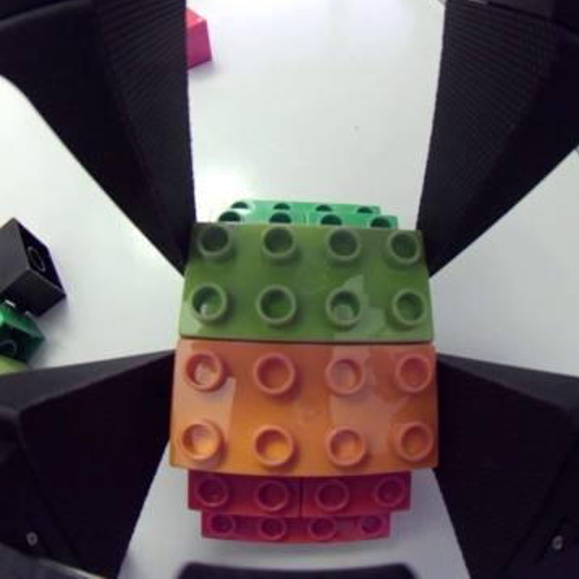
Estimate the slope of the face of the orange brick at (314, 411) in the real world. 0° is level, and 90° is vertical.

3°

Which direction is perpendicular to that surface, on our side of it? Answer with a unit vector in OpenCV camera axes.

[-0.02, -0.30, -0.95]

